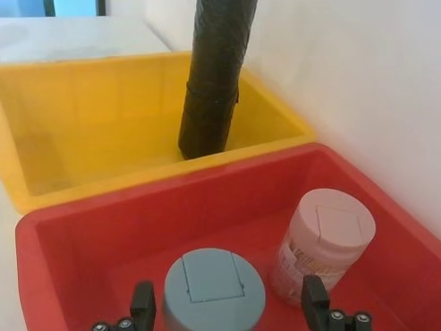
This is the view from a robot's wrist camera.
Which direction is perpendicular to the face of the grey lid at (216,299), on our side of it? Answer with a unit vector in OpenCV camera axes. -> [0.12, -0.75, -0.65]
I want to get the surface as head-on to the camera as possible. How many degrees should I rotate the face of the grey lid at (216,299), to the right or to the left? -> turn it left by 7°
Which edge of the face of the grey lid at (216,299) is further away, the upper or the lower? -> upper
